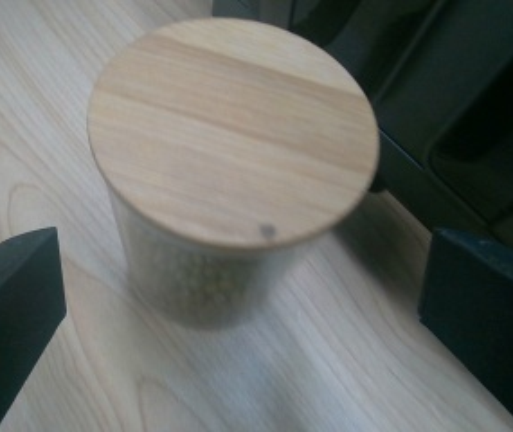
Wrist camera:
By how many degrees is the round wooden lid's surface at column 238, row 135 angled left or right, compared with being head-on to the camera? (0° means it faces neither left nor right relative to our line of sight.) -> Right by 10 deg.
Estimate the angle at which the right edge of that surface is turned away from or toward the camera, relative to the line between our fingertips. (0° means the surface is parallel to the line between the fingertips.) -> Away by 3 deg.
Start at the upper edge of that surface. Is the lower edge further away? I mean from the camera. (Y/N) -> N
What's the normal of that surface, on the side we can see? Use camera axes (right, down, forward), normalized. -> (0.18, -0.47, -0.87)
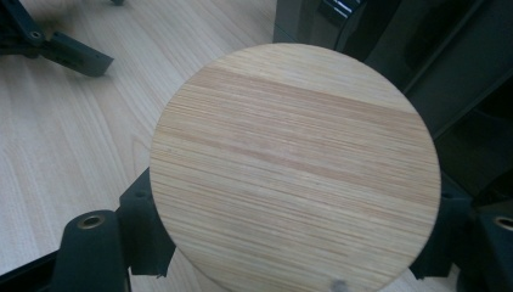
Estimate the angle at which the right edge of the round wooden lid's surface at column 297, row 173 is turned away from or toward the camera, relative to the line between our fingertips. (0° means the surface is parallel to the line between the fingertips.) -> Toward by 2 deg.
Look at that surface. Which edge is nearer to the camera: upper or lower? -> Lower.
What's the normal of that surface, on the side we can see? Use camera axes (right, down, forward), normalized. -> (-0.01, -0.36, -0.93)
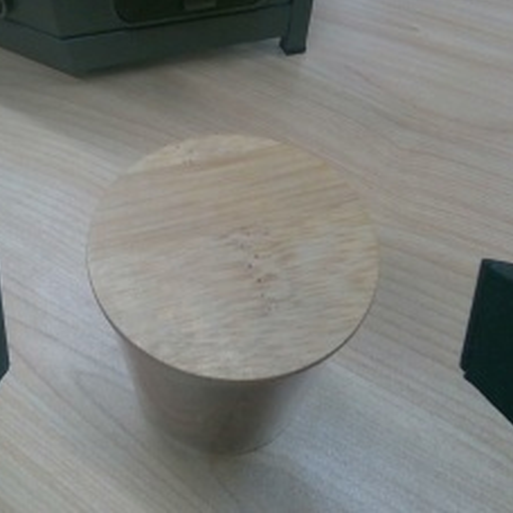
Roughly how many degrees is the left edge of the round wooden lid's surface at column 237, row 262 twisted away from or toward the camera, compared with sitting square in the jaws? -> Away by 1 deg.
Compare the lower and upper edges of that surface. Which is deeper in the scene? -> Upper.
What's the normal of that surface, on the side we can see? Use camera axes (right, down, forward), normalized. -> (0.10, -0.51, -0.85)
